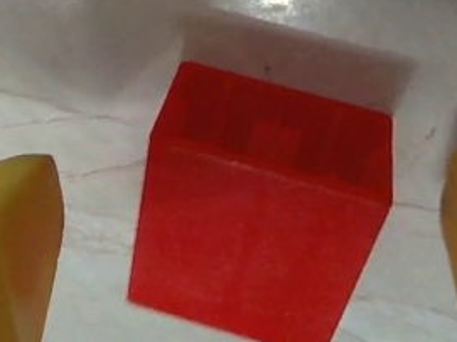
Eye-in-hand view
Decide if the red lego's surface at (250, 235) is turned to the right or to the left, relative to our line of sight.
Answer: To the left
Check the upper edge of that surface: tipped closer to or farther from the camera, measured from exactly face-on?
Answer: Closer to the camera
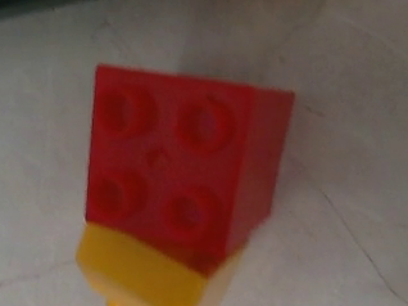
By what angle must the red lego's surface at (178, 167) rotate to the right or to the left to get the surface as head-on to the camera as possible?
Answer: Turn it 22° to the right
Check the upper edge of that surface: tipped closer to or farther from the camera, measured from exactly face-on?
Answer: Closer to the camera
